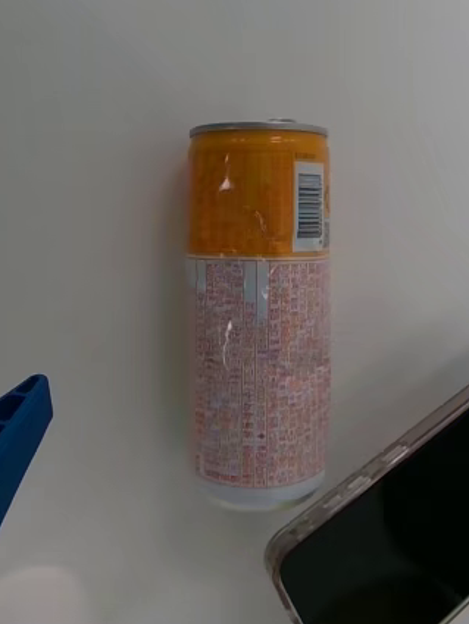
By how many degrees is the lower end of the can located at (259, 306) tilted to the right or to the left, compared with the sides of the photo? 0°
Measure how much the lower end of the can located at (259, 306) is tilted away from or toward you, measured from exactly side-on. Away by 9°
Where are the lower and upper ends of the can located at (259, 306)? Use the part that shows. (259, 508) and (259, 121)
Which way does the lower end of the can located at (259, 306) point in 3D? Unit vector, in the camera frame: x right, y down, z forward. [0.00, 0.99, 0.16]
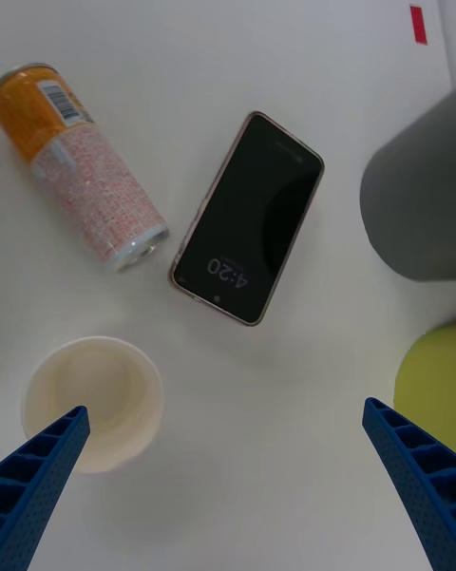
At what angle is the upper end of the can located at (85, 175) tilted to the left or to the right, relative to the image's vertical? Left by 34°
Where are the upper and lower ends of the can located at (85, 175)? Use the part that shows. (12, 69) and (142, 258)
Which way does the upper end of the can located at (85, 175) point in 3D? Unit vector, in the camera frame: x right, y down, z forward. [-0.55, -0.83, -0.10]
